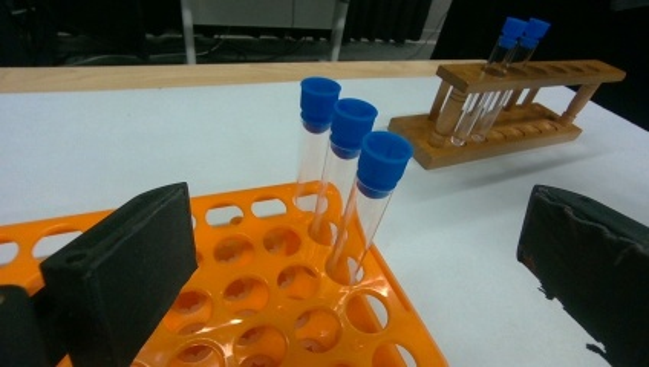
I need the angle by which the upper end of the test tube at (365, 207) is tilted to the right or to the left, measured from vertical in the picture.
20 deg right
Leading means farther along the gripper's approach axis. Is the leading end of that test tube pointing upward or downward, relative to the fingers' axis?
Down
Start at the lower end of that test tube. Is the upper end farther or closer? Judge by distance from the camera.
Closer
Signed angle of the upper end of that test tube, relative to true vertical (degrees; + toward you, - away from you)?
3
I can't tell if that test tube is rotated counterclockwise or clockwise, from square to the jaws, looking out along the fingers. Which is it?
CW
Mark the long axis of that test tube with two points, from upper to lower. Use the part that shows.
(392, 133) and (337, 281)
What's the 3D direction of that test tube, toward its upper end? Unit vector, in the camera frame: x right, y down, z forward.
(0.16, -0.71, -0.69)
